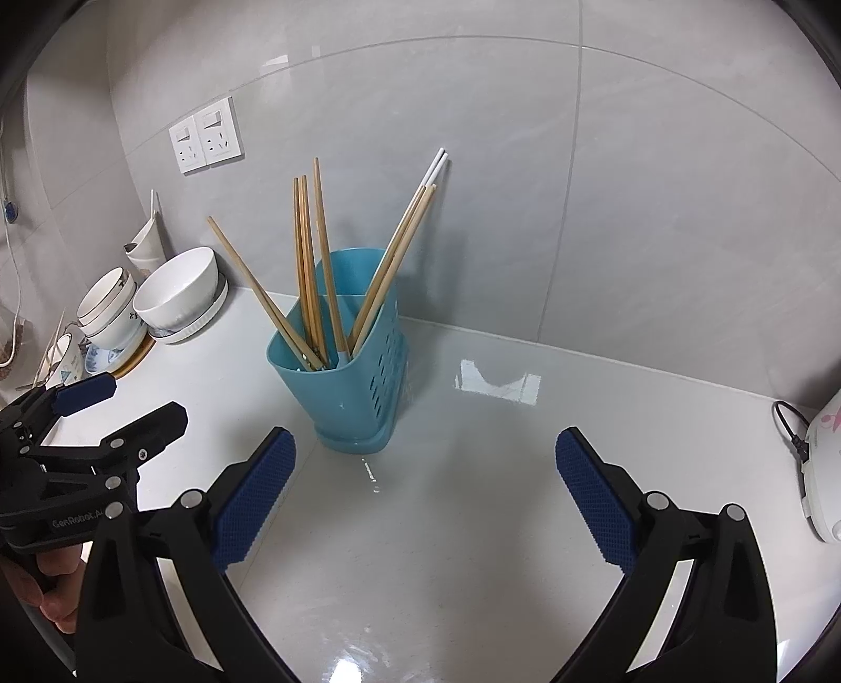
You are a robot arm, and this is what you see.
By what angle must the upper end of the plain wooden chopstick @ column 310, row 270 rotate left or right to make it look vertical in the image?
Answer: Turn it 6 deg right.
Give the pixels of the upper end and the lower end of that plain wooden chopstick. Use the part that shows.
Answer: column 304, row 175 and column 323, row 364
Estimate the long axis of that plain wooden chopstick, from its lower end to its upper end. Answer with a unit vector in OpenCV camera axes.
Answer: (-0.13, -0.99, -0.11)
